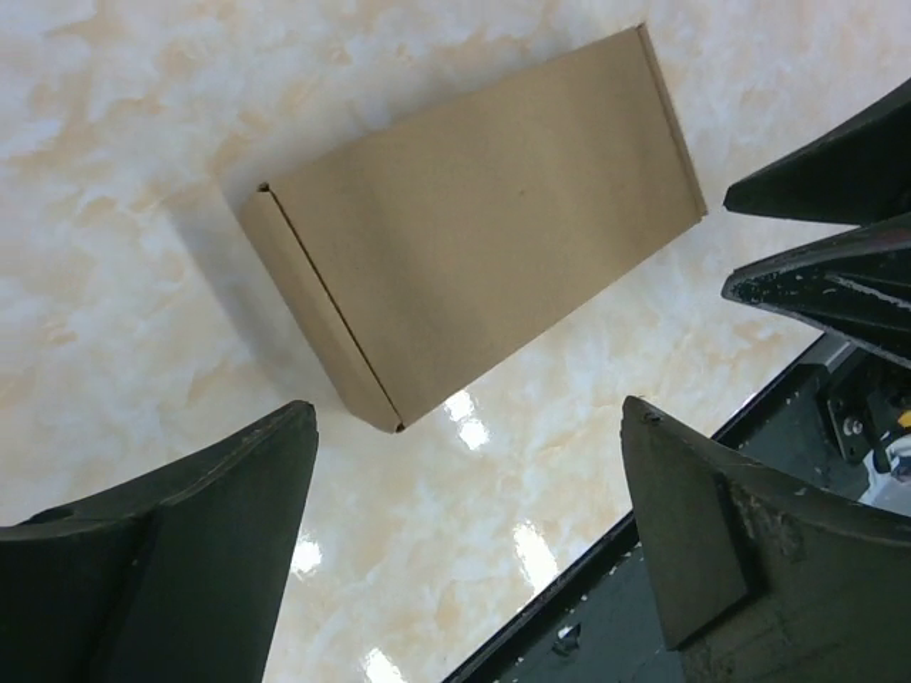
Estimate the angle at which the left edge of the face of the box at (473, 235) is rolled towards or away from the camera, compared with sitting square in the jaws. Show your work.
Normal (right, down, forward): x=0.46, y=0.04, z=-0.89
Line between the fingertips: x=1.00, y=0.00, z=-0.03
Result: 29 degrees towards
